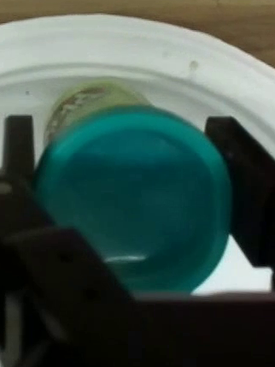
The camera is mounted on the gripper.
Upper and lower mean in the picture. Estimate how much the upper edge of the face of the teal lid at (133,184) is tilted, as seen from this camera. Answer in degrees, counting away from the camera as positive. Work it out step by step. Normal (right, down, forward): x=0.11, y=0.39, z=-0.91
Result: -23
